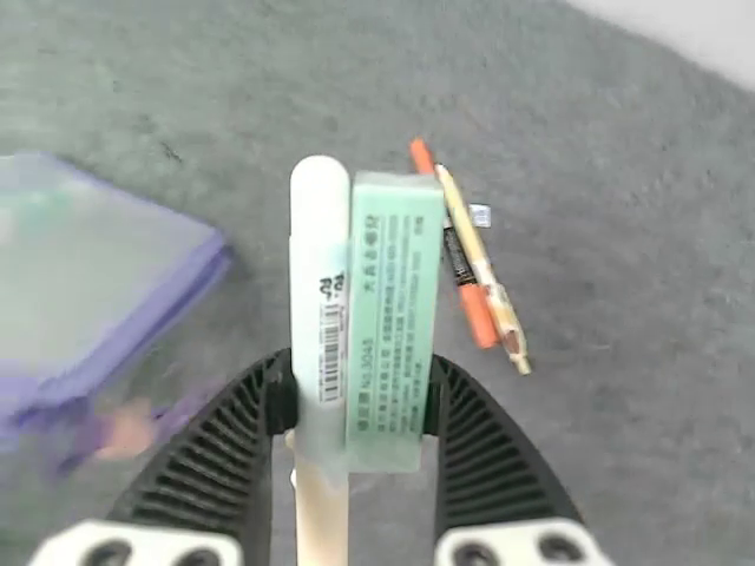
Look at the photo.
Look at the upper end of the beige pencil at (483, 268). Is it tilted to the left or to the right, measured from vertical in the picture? Left.
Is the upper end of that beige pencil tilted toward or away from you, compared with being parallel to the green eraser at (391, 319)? Away.
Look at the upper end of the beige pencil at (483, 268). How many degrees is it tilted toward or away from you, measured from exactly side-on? 5° away.
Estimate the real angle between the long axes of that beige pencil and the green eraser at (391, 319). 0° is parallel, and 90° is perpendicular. 36°.
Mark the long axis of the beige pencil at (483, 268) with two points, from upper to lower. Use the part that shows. (438, 164) and (529, 373)
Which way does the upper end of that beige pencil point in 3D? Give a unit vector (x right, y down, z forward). x=-0.38, y=-0.92, z=0.13
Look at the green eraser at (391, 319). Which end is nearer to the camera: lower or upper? Upper.
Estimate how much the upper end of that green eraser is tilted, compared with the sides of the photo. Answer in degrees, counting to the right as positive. 3
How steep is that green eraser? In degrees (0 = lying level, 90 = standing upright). 32°.
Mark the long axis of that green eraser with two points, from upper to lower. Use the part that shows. (398, 173) and (384, 472)
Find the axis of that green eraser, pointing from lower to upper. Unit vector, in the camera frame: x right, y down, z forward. x=0.03, y=-0.94, z=-0.34
